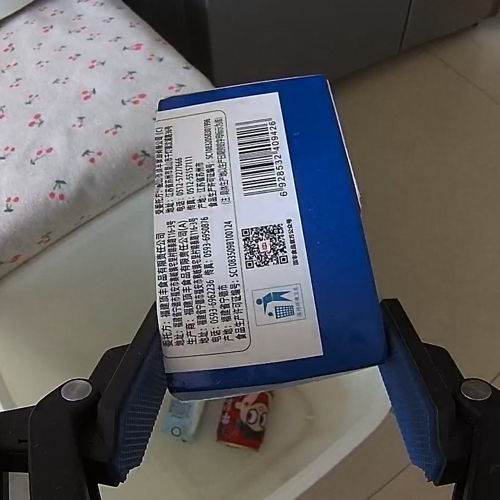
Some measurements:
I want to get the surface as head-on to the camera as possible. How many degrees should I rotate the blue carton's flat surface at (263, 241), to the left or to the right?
Turn it 4° right.
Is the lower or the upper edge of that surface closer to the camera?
Lower.
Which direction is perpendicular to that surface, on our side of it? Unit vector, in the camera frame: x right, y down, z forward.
[-0.10, -0.25, -0.96]
